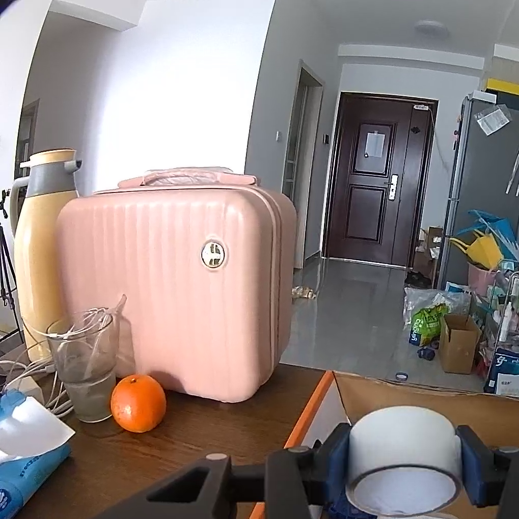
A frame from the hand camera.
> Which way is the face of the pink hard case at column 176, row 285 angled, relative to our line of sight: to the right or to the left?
left
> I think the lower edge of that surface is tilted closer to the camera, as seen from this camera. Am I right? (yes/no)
no
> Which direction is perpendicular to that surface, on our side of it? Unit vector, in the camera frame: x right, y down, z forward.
(-0.35, 0.20, -0.92)
